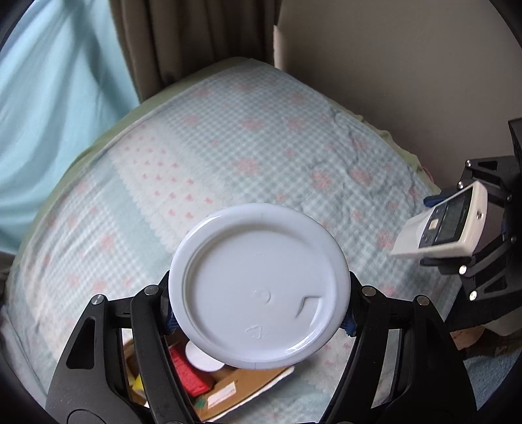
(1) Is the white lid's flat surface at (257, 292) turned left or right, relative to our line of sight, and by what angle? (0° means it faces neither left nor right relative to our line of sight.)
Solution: 1 deg left
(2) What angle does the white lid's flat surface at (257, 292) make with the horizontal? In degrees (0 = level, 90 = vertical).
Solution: 4 deg
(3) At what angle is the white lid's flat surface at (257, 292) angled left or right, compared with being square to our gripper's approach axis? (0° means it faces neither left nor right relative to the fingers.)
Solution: 1 deg left
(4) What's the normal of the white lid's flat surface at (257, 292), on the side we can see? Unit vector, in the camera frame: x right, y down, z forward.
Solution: x=0.01, y=-0.26, z=-0.97
